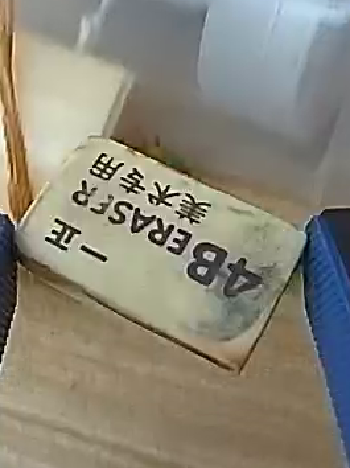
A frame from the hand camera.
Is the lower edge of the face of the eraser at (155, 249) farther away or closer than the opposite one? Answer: closer
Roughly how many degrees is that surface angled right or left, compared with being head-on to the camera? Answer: 0 degrees
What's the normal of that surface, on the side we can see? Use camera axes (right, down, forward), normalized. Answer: [0.02, -0.41, -0.91]
